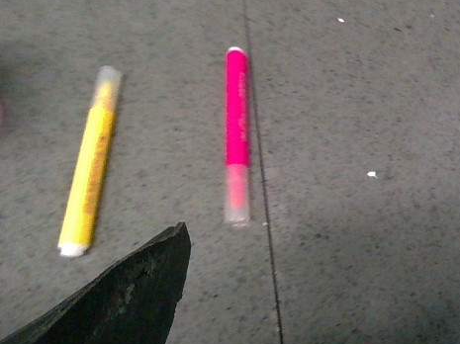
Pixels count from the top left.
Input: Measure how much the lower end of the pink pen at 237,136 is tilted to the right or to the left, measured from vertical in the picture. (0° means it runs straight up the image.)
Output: 1 degree right
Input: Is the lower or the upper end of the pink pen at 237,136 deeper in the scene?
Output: upper
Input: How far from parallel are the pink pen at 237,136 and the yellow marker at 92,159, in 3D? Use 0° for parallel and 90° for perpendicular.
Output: 4 degrees
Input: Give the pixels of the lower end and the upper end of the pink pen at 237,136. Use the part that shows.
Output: 238,223 and 236,47
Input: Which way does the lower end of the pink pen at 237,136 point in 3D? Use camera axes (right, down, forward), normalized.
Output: (0.01, 0.91, -0.41)
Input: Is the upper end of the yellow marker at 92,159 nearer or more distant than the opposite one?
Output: more distant
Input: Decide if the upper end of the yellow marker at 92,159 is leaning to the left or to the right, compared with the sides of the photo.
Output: right
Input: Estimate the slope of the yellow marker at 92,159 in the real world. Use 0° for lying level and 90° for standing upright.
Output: 1 degree
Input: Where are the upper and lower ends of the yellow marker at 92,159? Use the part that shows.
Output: 112,67 and 71,256
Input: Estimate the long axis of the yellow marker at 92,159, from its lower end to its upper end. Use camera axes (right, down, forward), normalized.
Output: (0.01, -0.89, 0.46)
